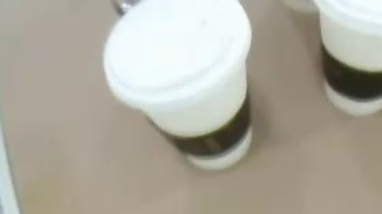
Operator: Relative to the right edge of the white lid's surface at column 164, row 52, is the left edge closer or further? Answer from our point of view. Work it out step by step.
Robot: Normal (right, down, forward): x=-0.25, y=-0.47, z=-0.84
Result: Further
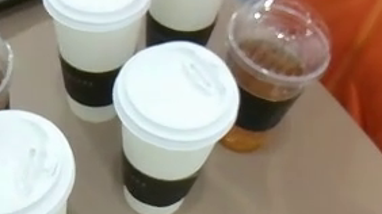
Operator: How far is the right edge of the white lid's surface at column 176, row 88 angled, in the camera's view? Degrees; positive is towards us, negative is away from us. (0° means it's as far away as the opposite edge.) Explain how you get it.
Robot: Normal (right, down, forward): x=0.12, y=-0.58, z=-0.80
Result: -7
